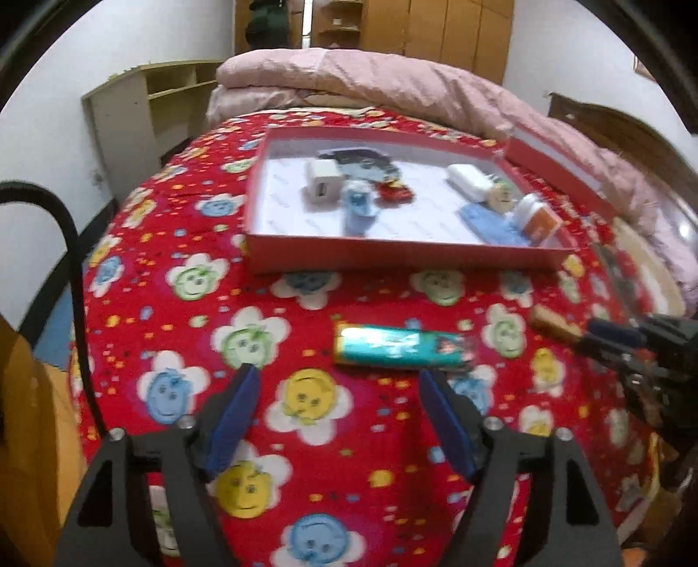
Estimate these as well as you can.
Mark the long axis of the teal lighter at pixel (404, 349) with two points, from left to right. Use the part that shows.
(333, 342) and (474, 353)
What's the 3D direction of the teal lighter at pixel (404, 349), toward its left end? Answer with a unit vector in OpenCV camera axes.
(-0.99, -0.11, -0.08)
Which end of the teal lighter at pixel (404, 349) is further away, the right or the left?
right
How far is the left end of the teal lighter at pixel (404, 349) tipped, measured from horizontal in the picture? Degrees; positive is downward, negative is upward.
-4
